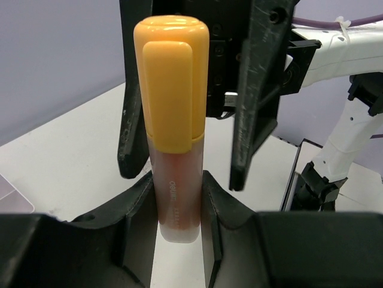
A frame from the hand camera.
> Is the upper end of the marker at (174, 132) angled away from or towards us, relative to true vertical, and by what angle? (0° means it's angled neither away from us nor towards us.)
1° away
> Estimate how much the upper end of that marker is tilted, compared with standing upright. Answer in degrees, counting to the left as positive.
10
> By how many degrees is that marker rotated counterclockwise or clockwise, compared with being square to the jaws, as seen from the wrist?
0°
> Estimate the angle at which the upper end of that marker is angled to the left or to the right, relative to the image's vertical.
3° left
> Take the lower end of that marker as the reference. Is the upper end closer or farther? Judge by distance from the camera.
closer
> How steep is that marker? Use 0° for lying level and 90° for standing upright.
80°
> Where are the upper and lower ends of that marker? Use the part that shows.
(168, 16) and (181, 243)
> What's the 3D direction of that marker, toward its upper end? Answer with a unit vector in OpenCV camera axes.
(0.00, -0.76, -0.65)
